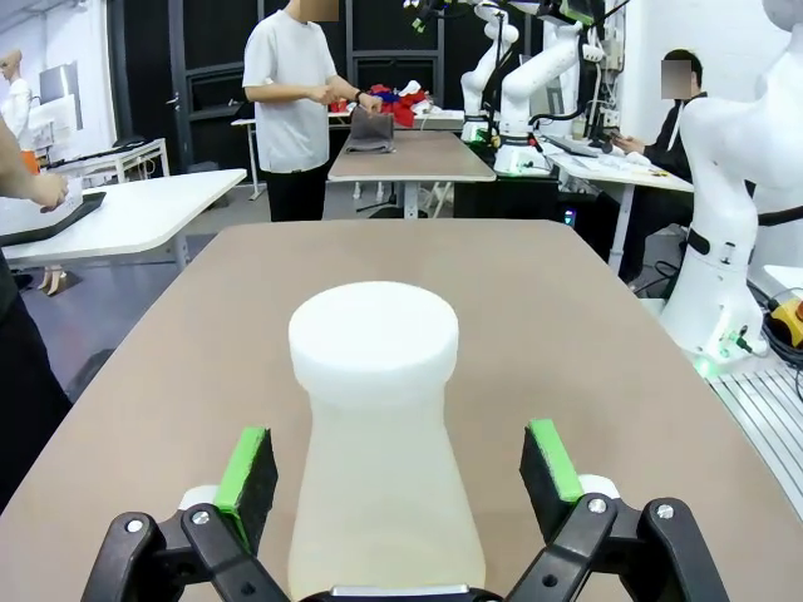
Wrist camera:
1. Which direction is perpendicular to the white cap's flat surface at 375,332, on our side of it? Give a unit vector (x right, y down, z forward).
(-0.03, -0.86, -0.50)
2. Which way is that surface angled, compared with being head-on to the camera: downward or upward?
Up.
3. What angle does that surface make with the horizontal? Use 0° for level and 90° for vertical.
2°.
